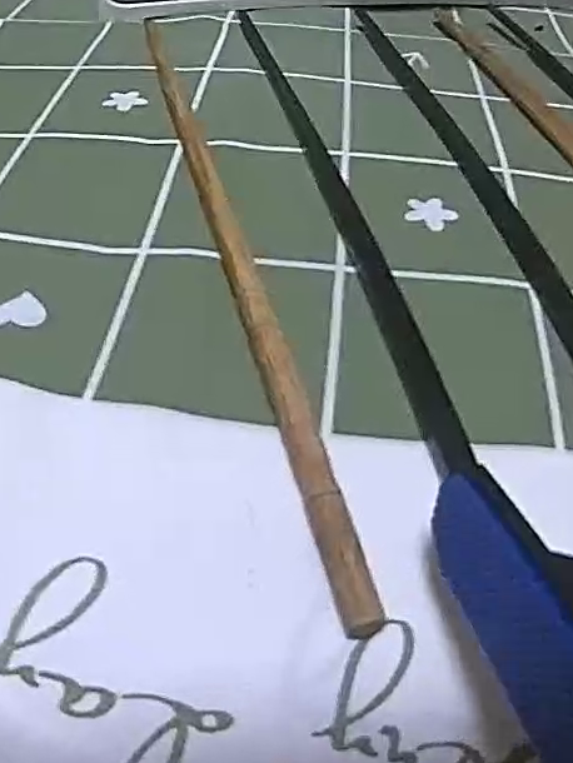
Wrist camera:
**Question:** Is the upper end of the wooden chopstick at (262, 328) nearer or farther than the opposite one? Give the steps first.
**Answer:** Ends: upper (143, 24); lower (367, 635)
Axis, lower to upper (right, down, forward): x=-0.27, y=-0.73, z=0.63
Result: farther

